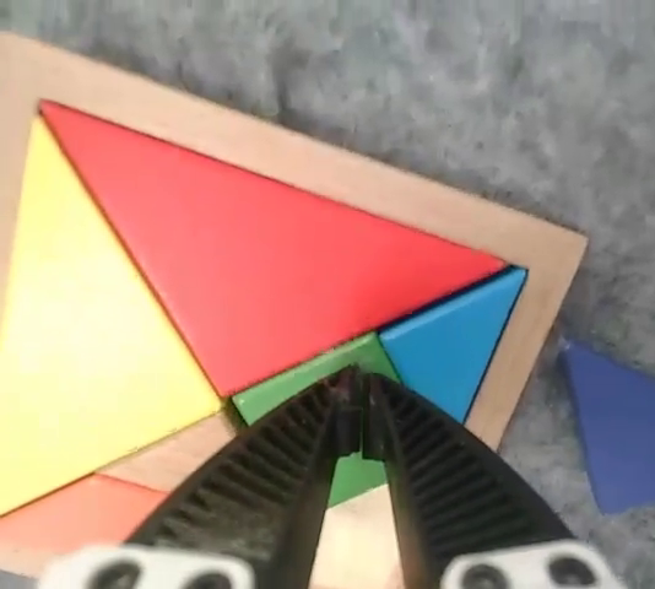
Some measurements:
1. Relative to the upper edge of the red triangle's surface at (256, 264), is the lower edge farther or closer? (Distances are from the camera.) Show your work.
Normal (right, down, forward): [-0.07, 0.30, -0.95]
Result: Farther
